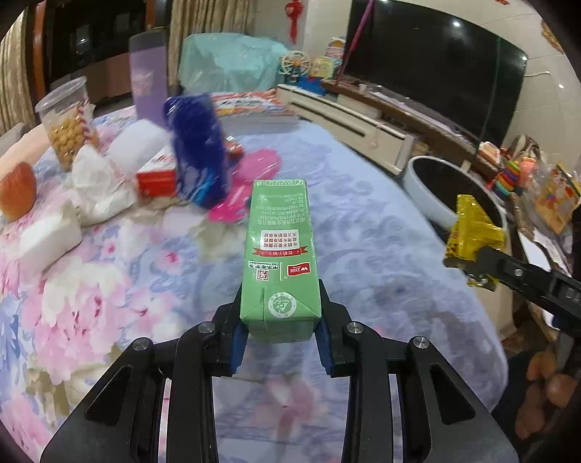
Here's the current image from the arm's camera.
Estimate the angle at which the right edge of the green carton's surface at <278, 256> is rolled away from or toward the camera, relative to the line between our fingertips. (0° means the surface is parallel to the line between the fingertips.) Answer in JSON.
{"direction": "toward", "degrees": 2}

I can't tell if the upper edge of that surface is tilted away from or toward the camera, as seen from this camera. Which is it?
away

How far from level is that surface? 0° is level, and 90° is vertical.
8 deg

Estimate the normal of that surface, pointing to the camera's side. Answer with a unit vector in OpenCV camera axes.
x=0.01, y=-0.62, z=-0.78

